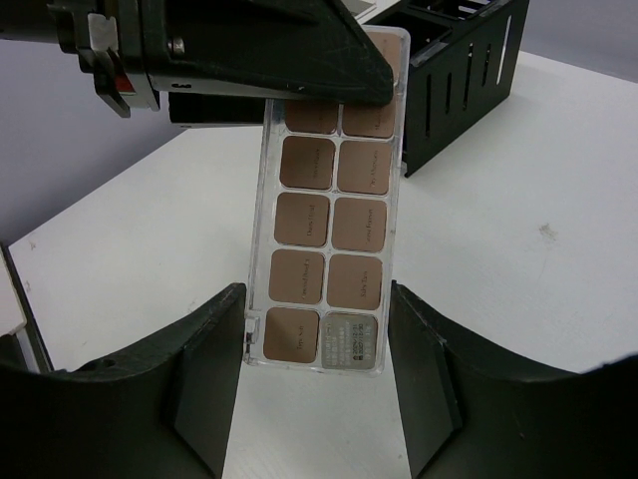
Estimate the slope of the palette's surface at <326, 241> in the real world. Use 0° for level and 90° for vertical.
35°.
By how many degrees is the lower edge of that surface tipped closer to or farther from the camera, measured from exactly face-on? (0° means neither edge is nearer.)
Closer to the camera by 2°.
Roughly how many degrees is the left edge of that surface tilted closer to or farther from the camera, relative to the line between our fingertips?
Farther from the camera by 3°.
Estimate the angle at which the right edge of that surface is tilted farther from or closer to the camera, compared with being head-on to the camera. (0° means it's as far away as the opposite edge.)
Closer to the camera by 2°.
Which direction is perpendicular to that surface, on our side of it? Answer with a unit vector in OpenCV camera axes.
(-0.06, -0.04, -1.00)
